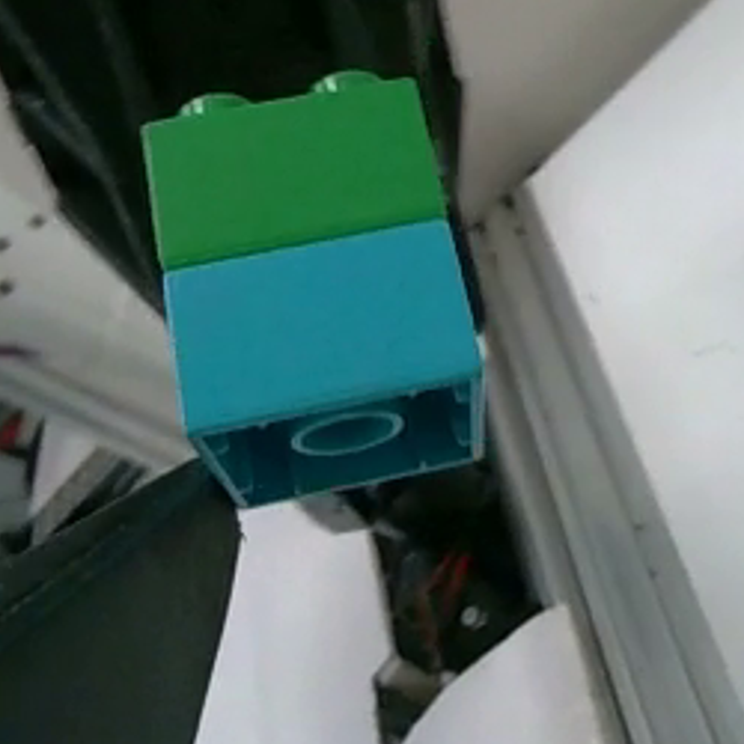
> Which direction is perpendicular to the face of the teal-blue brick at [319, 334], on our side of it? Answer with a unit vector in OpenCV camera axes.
x=-0.09, y=-0.31, z=-0.94
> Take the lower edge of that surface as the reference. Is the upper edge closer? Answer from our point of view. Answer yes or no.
No
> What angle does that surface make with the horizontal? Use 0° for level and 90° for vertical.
49 deg
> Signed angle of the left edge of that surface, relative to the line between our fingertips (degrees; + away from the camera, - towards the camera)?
-3
